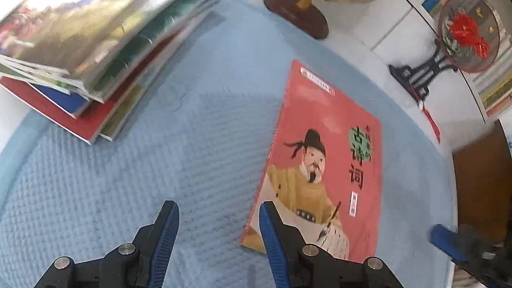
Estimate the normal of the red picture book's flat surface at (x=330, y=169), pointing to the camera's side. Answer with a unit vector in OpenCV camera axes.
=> (0.43, -0.40, -0.81)
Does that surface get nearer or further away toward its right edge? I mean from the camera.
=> Further away
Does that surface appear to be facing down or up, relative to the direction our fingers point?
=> Up
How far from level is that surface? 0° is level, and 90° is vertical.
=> 1°
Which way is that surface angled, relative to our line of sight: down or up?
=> Up
